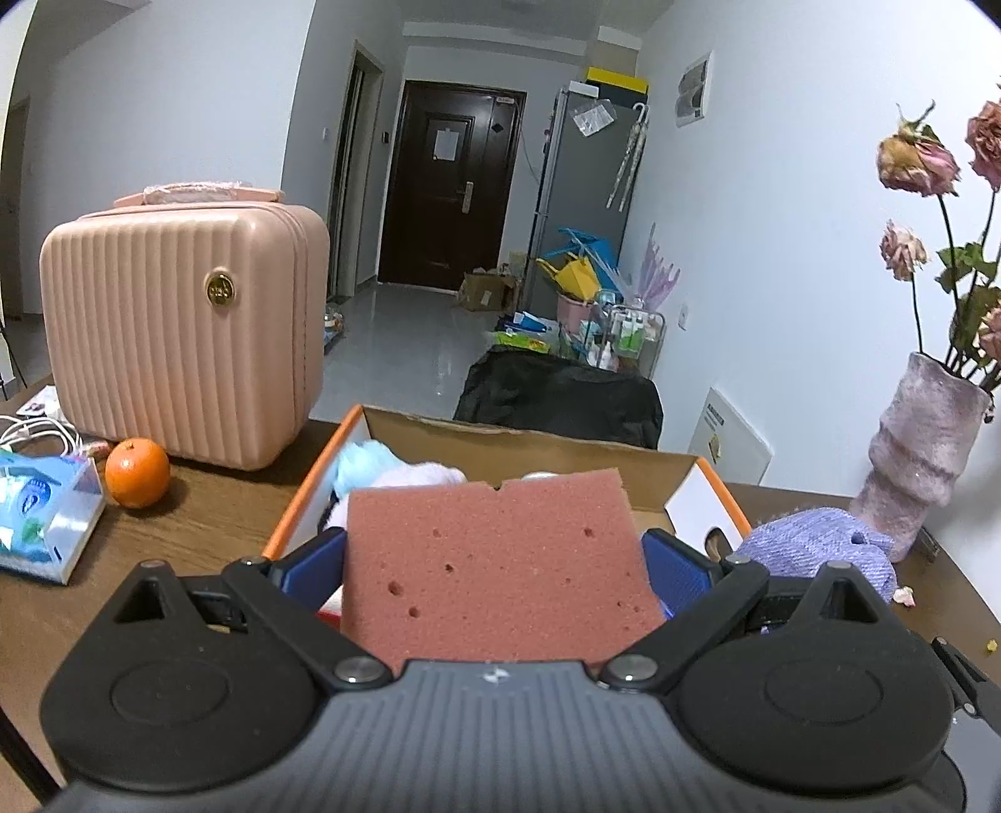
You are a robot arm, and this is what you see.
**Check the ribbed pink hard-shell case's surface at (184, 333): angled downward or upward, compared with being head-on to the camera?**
Down

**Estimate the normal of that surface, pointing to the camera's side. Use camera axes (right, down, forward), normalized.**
[0.03, 0.43, -0.90]

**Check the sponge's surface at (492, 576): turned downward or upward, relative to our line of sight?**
Up

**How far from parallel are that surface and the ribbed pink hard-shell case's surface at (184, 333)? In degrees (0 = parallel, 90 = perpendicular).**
69°

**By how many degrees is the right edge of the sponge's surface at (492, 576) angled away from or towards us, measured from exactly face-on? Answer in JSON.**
{"direction": "away", "degrees": 1}

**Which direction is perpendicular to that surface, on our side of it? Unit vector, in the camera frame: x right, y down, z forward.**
[0.04, -0.70, -0.72]

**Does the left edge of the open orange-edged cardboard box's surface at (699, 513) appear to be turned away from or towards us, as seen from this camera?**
Away

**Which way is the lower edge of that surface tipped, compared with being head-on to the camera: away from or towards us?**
Towards

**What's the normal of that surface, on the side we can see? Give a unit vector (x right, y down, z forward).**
[-0.93, -0.32, -0.17]

